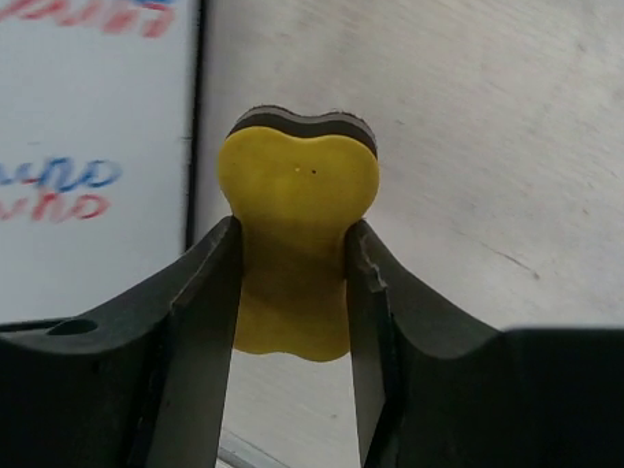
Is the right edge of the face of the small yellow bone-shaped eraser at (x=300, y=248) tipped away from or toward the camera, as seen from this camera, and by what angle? 5° toward
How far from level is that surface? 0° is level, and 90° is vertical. 16°
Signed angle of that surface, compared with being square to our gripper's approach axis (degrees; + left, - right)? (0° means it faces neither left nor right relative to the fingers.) 3
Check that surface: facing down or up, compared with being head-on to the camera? Down
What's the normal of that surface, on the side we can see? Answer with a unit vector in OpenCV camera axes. (-0.06, 0.52, -0.85)
